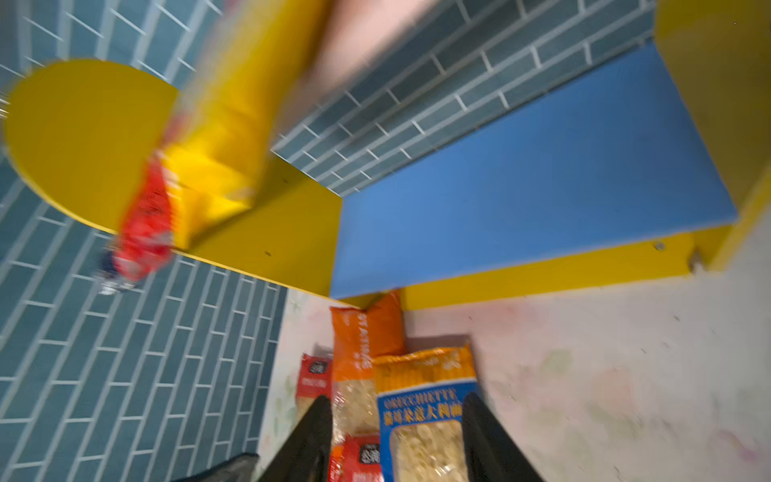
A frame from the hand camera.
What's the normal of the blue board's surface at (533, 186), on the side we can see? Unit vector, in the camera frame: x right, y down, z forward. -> (-0.64, -0.36, -0.68)
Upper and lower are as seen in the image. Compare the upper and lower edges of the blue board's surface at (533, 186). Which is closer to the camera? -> the lower edge
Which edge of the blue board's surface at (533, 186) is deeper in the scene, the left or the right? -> the left edge
